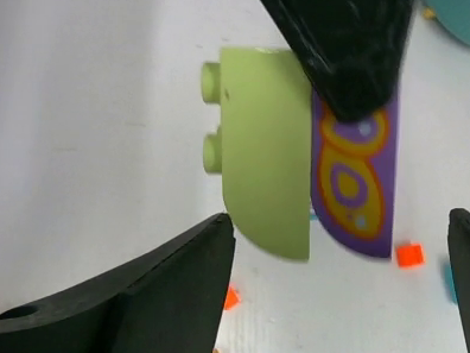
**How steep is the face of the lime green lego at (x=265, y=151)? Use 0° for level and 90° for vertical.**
36°

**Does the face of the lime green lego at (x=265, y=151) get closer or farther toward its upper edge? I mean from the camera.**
closer

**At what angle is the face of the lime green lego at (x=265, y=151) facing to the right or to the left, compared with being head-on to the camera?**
to the left by 6°

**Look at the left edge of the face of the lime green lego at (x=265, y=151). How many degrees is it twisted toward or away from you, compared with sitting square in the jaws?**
toward me by 5°

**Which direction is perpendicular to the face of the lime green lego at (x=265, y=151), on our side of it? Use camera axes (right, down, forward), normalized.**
(-0.16, 0.24, -0.96)

